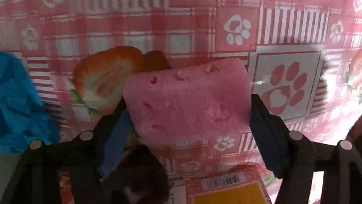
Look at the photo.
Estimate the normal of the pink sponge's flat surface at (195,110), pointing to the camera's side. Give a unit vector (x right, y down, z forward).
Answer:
x=0.05, y=0.47, z=-0.88
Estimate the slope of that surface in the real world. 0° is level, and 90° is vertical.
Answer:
7°.
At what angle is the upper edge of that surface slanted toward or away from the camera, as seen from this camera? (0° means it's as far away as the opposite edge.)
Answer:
31° toward.
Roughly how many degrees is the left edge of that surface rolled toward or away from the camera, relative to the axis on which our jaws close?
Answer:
5° toward.
